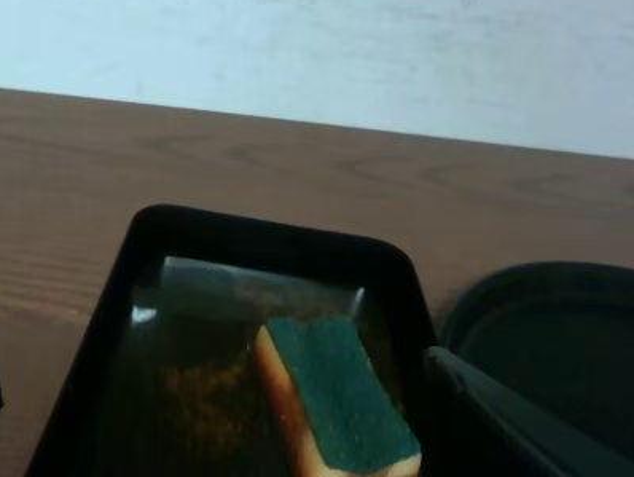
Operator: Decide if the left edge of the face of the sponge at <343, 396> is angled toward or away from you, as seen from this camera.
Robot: toward
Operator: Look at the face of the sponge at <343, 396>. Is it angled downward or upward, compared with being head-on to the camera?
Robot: up
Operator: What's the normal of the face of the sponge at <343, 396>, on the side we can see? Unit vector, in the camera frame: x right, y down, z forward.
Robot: [0.24, -0.78, -0.57]
